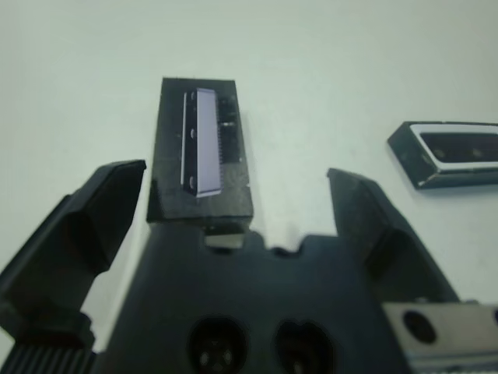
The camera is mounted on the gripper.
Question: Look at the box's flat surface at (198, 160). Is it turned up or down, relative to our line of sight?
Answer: up

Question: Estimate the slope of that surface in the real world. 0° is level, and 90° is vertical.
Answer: 3 degrees

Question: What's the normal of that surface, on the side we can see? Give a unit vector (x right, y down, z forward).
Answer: x=0.10, y=-0.51, z=-0.85

